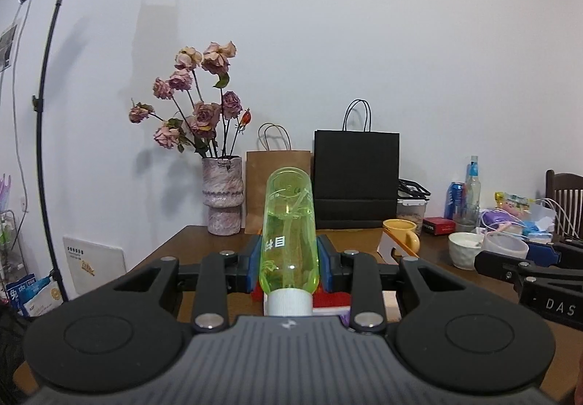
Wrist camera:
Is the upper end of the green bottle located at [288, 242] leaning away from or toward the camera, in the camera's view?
Away
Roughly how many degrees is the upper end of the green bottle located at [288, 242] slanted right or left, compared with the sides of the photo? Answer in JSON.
{"direction": "none", "degrees": 0}
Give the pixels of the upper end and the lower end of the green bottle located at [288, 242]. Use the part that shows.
[289, 167] and [288, 316]
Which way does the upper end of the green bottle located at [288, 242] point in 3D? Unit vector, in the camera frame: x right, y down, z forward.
[0.00, -0.71, 0.70]
